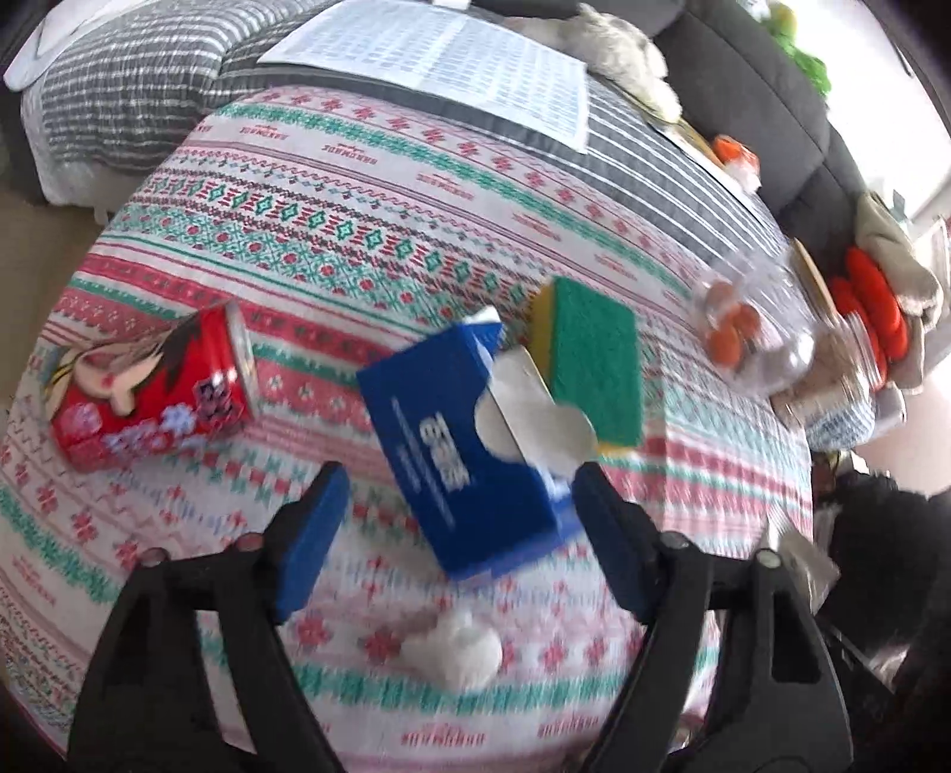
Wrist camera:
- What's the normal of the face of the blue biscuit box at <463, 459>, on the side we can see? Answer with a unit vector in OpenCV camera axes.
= (-0.11, -0.15, -0.98)
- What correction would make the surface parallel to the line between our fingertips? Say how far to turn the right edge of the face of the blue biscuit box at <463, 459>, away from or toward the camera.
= Turn it 10° away from the camera
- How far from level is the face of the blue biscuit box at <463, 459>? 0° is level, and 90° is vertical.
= 31°
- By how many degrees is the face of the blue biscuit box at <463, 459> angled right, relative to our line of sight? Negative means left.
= -8
